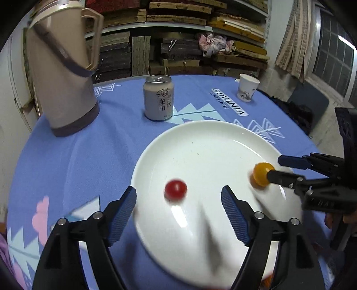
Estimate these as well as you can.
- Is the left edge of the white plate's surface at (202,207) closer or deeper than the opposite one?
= closer
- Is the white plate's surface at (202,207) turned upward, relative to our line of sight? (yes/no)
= yes
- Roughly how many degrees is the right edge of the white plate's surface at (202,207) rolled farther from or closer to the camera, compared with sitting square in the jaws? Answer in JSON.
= {"direction": "farther", "degrees": 4}
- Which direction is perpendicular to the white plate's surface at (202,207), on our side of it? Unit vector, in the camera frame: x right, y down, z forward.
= (0.09, -0.69, -0.72)
